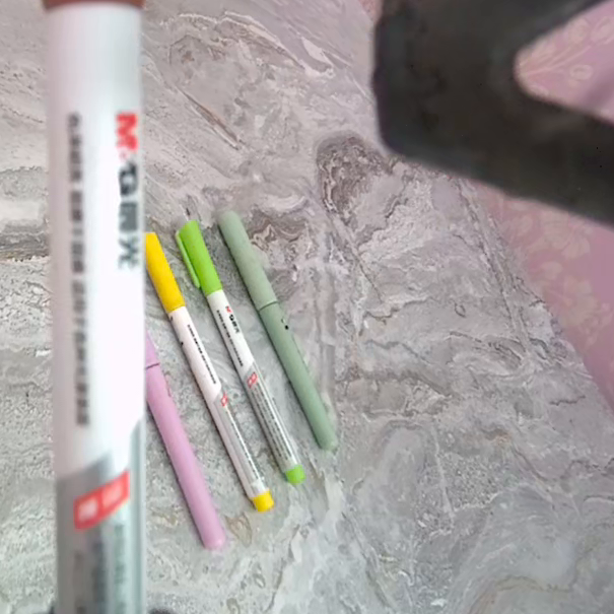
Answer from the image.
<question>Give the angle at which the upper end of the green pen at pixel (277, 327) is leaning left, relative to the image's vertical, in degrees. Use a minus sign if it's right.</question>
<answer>25</answer>
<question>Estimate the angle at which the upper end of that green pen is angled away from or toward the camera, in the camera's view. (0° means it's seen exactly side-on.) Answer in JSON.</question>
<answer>{"direction": "away", "degrees": 5}</answer>
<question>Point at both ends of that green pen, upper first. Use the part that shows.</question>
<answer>(224, 210) and (333, 450)</answer>
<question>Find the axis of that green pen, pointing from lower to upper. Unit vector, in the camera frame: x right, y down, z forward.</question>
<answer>(-0.43, -0.90, 0.09)</answer>
